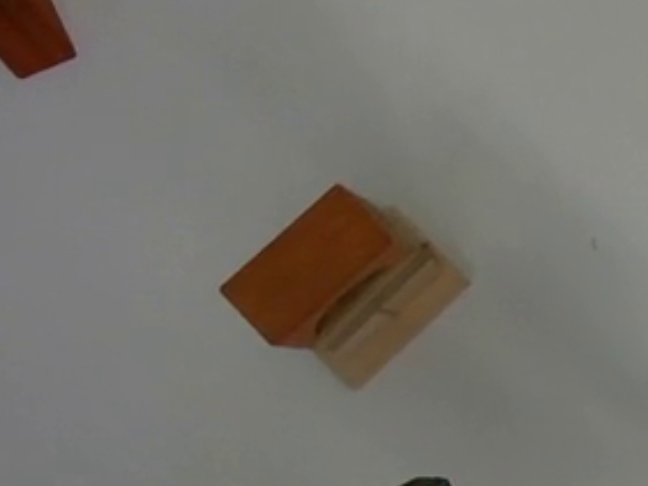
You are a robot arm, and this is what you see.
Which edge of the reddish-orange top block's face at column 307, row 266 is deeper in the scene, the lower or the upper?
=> upper
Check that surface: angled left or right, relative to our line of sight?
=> left
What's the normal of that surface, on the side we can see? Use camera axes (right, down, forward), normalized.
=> [-0.35, -0.19, -0.92]
